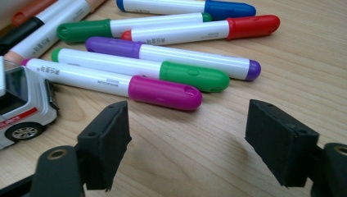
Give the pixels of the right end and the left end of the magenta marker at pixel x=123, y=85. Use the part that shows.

x=201, y=100 and x=21, y=65

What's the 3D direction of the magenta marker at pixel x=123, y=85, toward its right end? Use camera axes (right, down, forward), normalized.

(0.97, 0.19, -0.17)

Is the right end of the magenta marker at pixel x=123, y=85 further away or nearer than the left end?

nearer

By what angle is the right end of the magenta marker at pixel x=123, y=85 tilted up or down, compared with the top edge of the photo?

down by 11 degrees

